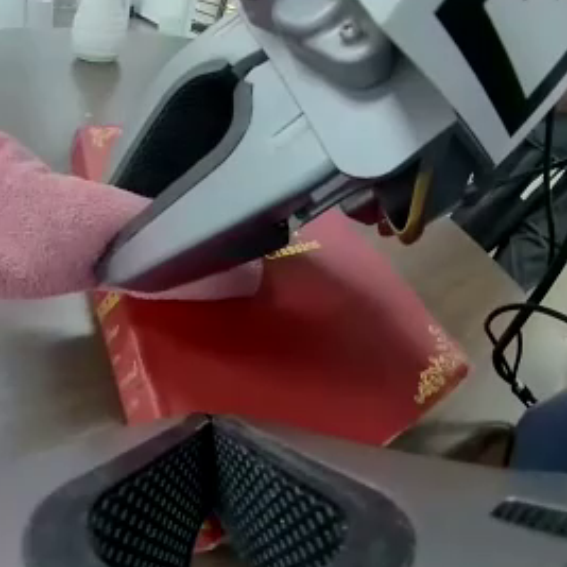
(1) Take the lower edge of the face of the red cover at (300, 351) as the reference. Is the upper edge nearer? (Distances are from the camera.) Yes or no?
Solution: No.
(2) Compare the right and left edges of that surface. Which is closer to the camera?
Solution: Left.
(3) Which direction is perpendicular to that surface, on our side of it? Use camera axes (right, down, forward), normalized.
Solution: (0.35, -0.65, -0.68)
